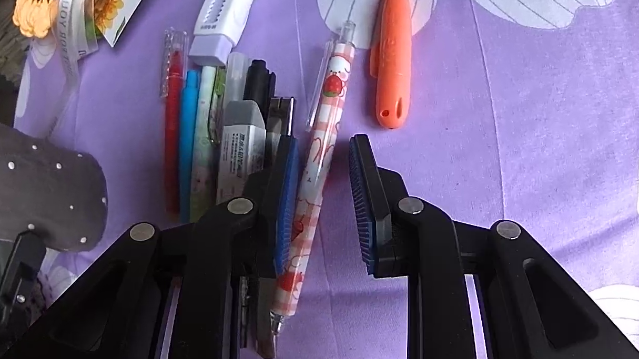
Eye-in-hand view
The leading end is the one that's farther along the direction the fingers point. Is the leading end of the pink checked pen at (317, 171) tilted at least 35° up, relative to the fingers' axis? yes
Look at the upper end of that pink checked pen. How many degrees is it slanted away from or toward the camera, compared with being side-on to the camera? away by 2°
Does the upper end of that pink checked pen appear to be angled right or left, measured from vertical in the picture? right
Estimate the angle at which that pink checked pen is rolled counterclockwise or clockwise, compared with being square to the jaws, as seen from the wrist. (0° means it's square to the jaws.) clockwise by 15°
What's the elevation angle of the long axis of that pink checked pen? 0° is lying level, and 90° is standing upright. 2°
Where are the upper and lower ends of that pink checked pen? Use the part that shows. (348, 22) and (283, 317)
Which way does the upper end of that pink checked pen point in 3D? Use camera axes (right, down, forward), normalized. x=0.21, y=-0.98, z=0.01
